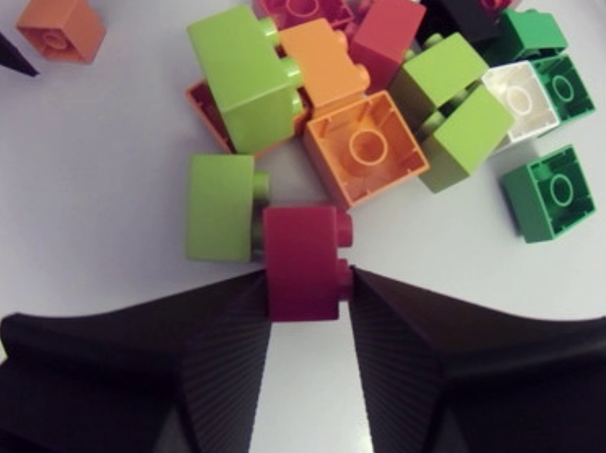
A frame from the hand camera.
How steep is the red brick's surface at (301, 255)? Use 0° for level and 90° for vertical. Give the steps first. Normal (right, down, forward): x=-0.02, y=0.02, z=-1.00
Up: x=0.06, y=-0.11, z=-0.99
Result: 9 degrees
